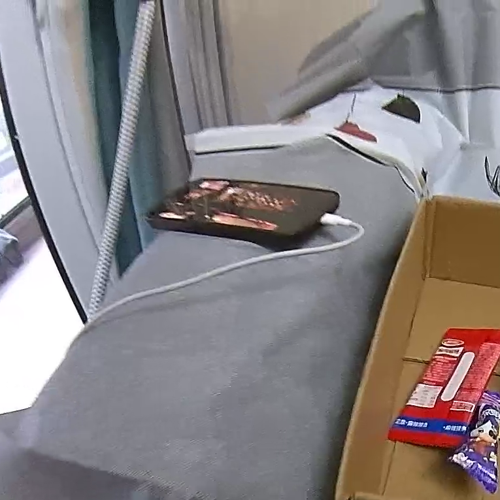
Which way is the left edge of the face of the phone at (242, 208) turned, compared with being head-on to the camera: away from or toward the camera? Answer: Away from the camera.
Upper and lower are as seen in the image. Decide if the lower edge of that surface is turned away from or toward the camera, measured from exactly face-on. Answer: Toward the camera.
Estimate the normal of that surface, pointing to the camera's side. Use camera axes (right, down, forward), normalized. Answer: (-0.18, -0.84, -0.51)
